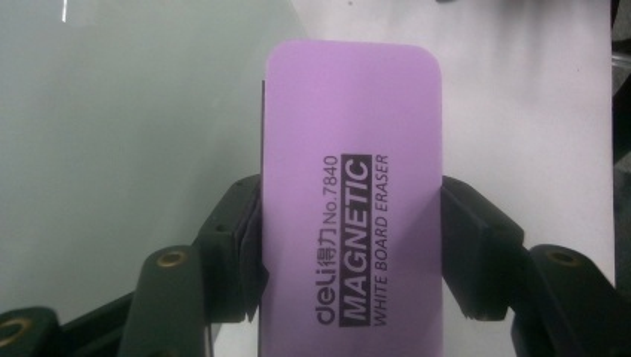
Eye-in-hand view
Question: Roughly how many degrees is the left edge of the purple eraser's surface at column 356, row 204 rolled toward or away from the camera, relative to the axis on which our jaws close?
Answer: 4° toward

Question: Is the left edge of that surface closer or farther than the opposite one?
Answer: closer

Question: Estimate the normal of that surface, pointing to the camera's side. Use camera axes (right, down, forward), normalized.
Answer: (0.08, -0.06, -1.00)

